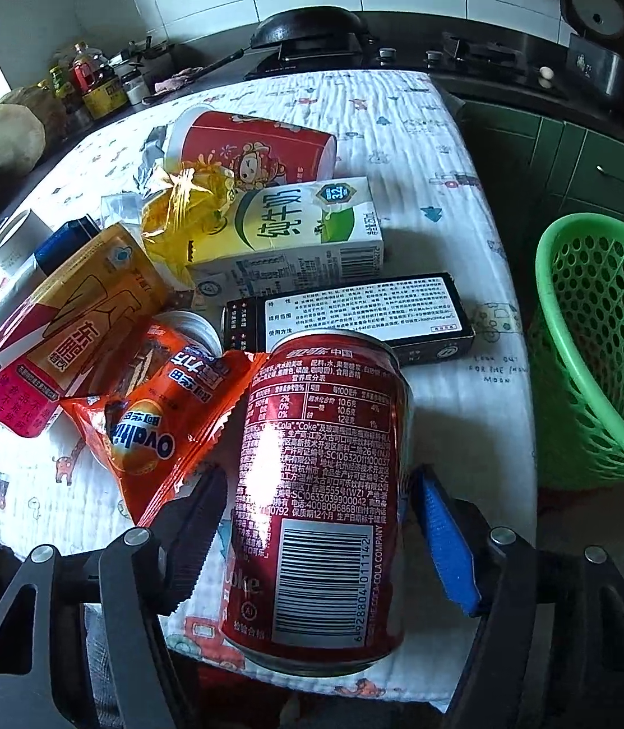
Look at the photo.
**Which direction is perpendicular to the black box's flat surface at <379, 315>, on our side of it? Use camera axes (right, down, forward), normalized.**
x=-0.17, y=-0.48, z=-0.86

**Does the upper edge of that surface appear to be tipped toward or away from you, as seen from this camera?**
Away from me.

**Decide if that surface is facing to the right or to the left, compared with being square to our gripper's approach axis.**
To the left.

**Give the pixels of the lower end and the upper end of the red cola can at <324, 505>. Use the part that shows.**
<310, 677> and <335, 329>

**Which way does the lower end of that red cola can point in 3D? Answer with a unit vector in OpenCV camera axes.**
x=-0.08, y=0.87, z=-0.48

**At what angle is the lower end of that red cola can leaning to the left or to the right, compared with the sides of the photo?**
4° to the left.

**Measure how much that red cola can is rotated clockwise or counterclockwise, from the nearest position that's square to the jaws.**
5° clockwise.

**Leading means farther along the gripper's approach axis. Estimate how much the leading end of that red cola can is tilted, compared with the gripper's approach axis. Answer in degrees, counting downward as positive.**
-49

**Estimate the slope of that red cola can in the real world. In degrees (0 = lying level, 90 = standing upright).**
1°.

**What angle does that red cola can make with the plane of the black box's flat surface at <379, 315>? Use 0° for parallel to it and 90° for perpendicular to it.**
0°.

